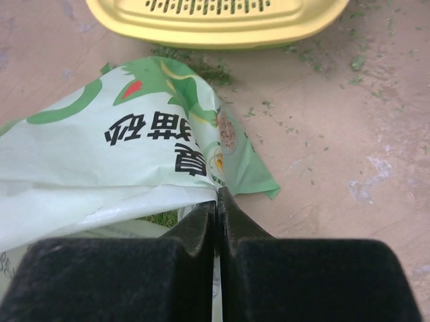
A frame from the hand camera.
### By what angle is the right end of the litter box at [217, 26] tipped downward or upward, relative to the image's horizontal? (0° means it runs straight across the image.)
0°.

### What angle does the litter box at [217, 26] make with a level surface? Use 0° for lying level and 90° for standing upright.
1°.

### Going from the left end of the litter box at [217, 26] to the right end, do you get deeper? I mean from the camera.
No.

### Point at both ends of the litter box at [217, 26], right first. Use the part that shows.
[342, 28] and [91, 26]

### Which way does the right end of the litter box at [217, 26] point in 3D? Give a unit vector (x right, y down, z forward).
x=0.99, y=0.07, z=-0.14

